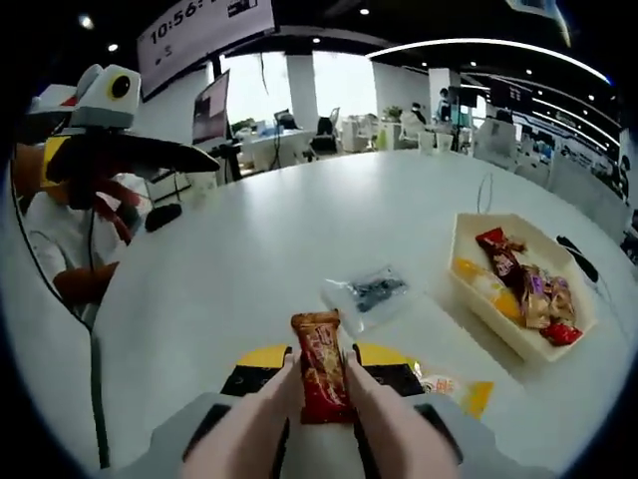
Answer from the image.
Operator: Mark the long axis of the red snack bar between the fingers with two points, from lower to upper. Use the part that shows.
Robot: (330, 425) and (314, 312)
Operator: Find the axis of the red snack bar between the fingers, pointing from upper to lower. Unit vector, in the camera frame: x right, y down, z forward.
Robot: x=0.11, y=0.55, z=-0.82
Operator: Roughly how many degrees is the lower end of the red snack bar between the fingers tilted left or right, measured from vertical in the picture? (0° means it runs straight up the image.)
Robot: right by 8 degrees
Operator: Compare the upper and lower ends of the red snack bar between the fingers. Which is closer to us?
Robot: lower
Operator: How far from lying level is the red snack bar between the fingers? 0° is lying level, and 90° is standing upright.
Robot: 1 degree
